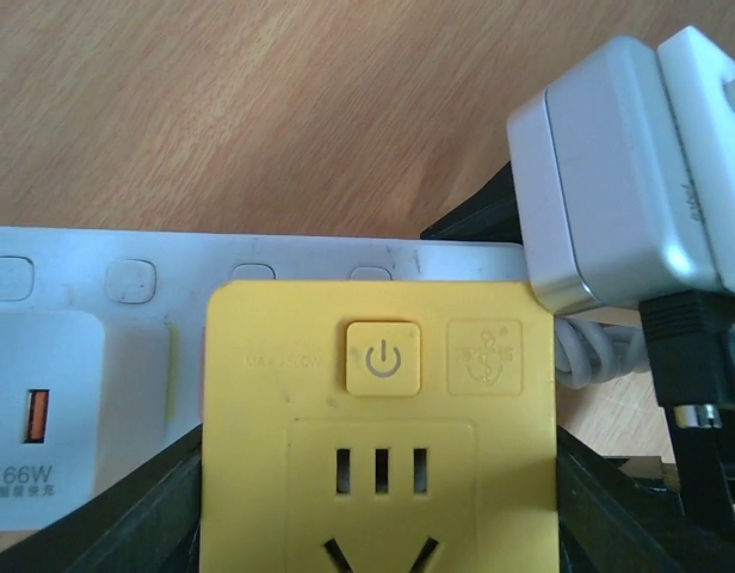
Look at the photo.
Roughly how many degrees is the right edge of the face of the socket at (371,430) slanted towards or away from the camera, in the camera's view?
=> 2° away from the camera
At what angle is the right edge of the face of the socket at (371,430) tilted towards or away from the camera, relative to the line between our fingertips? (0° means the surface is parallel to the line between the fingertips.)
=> 3° away from the camera
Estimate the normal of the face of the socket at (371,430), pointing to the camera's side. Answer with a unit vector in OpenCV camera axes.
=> x=0.02, y=-0.11, z=-0.99
